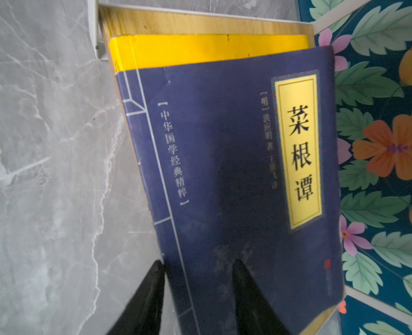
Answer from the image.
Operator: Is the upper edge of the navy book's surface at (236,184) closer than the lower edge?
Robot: yes
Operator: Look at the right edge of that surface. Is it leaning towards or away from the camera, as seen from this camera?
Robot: away from the camera
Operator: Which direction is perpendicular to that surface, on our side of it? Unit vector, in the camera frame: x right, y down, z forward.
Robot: [0.43, 0.12, -0.89]
